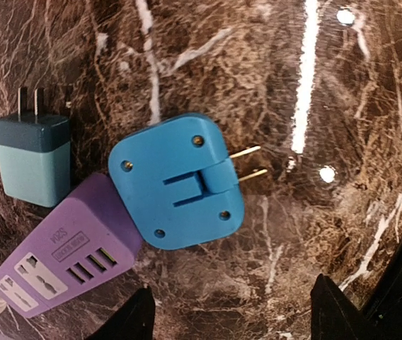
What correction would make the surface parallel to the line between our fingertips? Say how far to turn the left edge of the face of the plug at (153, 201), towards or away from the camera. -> turn it away from the camera by 3 degrees
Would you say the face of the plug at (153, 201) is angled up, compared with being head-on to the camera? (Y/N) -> N
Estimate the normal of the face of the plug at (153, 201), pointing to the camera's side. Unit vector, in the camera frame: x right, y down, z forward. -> x=-0.02, y=0.35, z=-0.94
